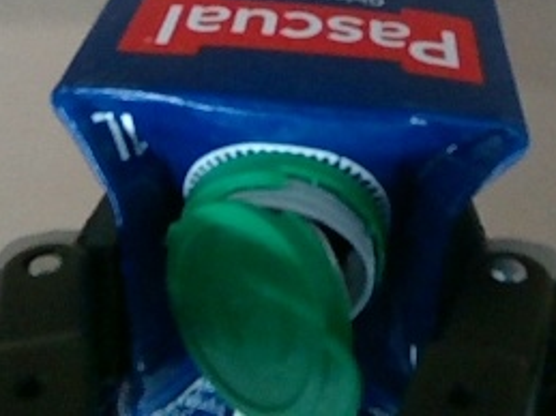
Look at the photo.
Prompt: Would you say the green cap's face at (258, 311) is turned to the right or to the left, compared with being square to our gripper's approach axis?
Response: to the left

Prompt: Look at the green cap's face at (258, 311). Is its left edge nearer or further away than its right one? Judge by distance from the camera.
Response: further away

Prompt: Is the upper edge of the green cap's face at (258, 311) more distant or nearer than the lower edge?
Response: nearer

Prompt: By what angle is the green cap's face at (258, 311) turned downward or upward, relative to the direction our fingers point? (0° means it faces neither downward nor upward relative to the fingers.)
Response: 7° downward

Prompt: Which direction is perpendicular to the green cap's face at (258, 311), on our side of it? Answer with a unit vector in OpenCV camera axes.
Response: [-0.35, 0.51, -0.79]

